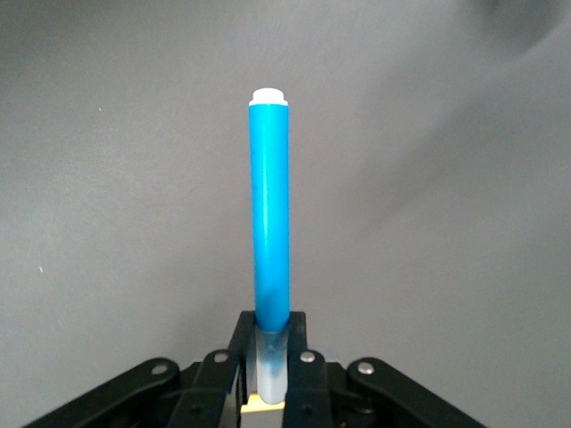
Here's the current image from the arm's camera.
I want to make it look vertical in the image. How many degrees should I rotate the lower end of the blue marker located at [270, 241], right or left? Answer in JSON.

{"turn": "left", "degrees": 1}

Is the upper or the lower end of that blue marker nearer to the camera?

the upper end

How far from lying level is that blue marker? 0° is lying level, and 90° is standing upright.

1 degree

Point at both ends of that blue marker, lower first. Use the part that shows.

[272, 403] and [268, 88]

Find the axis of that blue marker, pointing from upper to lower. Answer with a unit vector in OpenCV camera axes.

[0.00, 0.97, 0.23]

